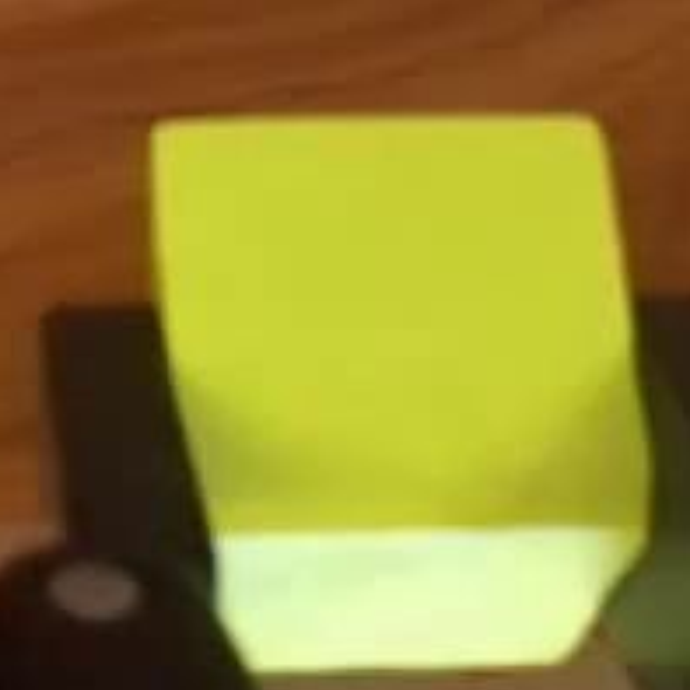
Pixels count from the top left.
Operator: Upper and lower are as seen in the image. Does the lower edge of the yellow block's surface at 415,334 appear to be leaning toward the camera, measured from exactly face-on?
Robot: yes
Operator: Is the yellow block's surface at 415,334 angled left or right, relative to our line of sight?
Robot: right
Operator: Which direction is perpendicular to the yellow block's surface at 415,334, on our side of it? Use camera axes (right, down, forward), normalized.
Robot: (0.15, -0.54, -0.83)
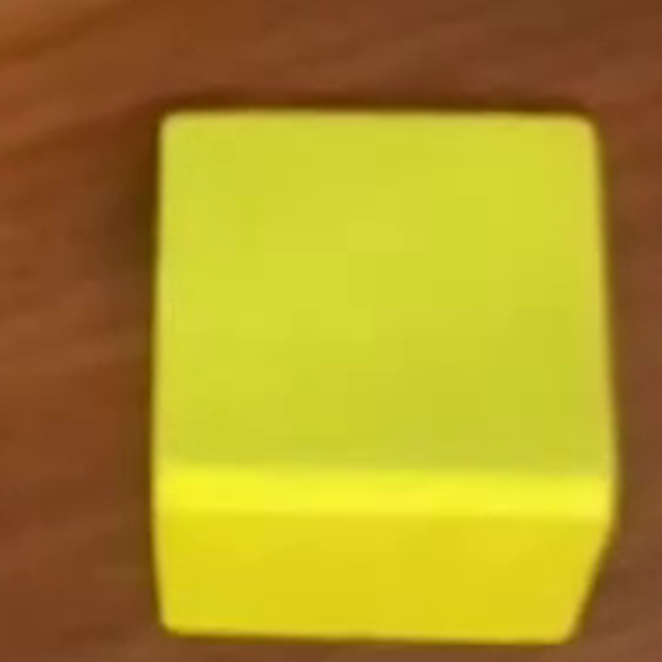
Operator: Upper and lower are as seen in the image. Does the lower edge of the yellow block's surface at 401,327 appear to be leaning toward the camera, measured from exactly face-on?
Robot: yes
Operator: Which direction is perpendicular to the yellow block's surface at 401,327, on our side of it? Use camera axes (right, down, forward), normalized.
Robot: (0.00, -0.44, -0.90)
